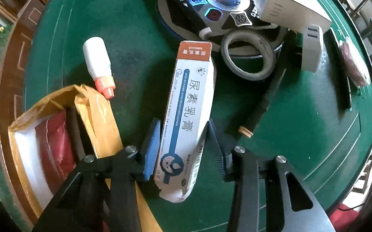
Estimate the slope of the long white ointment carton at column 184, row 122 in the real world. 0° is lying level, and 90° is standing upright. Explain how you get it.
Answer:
Ends: upper column 198, row 40; lower column 169, row 202
Axis, lower to upper (right, down, forward): (0.17, -0.98, 0.05)
Up: (-0.06, -0.04, -1.00)
Result: 1°.
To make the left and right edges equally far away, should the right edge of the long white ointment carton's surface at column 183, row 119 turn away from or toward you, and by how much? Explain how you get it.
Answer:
Normal (right, down, forward): (-0.22, -0.09, -0.97)
Result: Turn it 14° away from me.
